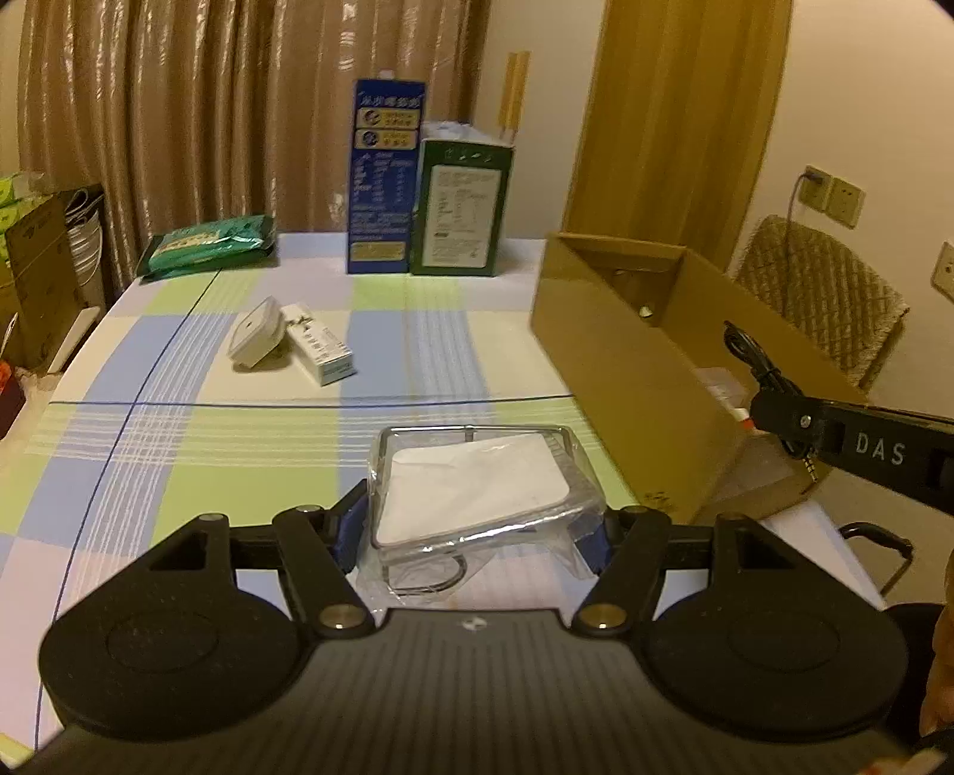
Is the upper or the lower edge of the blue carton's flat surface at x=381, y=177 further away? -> the lower edge
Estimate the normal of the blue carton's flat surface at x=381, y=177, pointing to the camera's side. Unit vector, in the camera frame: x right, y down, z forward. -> [0.25, 0.63, -0.74]
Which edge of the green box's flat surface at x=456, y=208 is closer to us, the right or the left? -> the left edge
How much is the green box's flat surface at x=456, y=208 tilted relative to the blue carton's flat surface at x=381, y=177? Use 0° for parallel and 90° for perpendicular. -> 1°
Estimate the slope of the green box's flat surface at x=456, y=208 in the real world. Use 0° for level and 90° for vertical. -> 90°
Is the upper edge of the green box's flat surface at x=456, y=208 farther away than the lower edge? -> nope
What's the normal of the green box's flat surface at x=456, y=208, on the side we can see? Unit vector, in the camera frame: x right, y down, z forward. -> [0.23, 0.63, -0.74]
